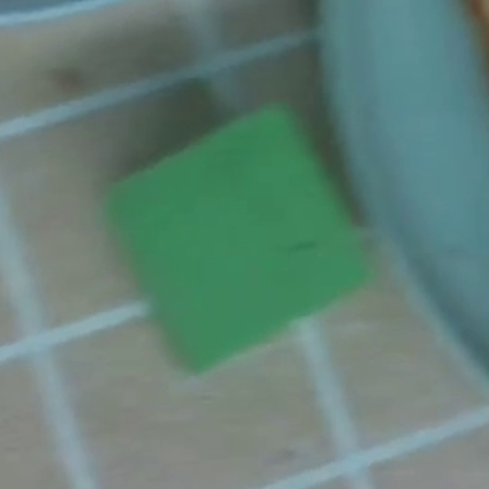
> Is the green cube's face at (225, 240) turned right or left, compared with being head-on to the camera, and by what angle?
6 degrees right
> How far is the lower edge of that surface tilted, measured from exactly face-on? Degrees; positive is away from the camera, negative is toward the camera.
-4
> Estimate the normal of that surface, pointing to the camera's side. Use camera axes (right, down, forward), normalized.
x=0.11, y=-0.07, z=-0.99
